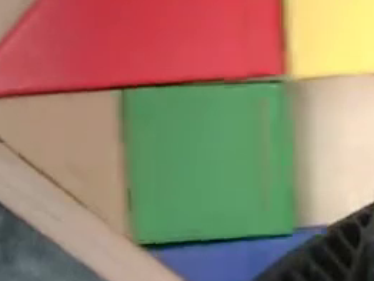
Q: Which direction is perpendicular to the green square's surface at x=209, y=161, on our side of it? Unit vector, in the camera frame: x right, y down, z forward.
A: (-0.25, 0.14, -0.96)
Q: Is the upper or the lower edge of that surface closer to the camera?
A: the upper edge
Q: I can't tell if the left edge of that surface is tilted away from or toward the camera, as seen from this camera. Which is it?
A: away from the camera
